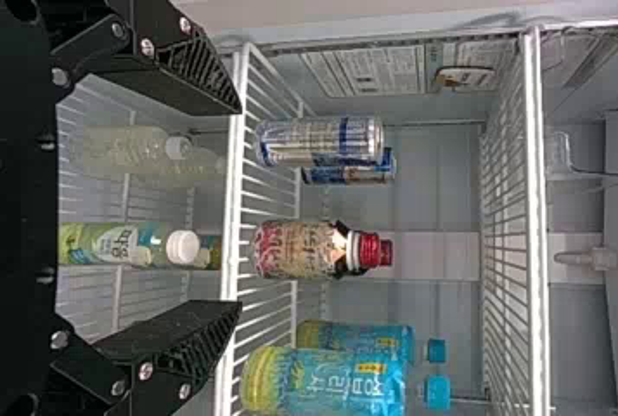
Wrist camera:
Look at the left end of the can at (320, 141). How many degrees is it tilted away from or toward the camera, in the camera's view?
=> Away from the camera by 16°.
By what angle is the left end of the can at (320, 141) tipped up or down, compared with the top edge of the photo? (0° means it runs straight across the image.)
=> Down by 6°.
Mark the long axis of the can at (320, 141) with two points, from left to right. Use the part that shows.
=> (255, 148) and (382, 134)
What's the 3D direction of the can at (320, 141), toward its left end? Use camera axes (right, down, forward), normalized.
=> [-0.95, 0.07, 0.31]
